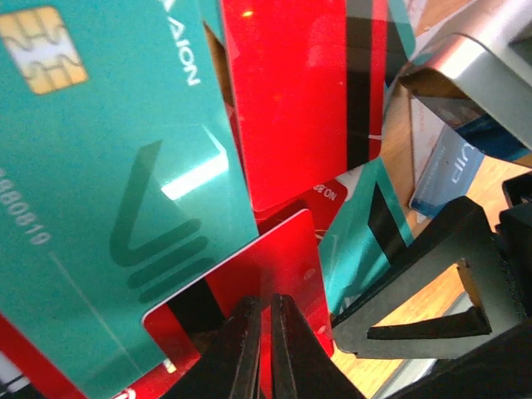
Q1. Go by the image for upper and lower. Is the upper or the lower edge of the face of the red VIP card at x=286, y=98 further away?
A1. lower

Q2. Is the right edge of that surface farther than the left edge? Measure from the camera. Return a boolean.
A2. true

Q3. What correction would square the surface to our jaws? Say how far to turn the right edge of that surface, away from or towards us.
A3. turn it 37 deg towards us

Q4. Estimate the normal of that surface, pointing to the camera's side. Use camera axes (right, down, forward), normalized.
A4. [0.59, 0.34, -0.73]

